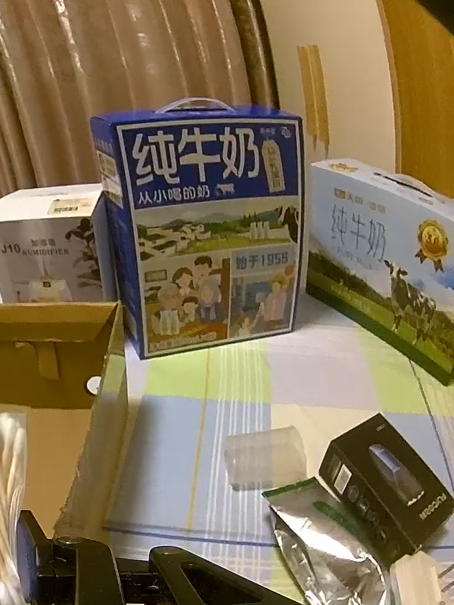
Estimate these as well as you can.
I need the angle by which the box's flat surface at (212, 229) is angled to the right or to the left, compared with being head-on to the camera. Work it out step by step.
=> Normal (right, down, forward): [0.43, 0.45, -0.78]
Result: 26 deg right
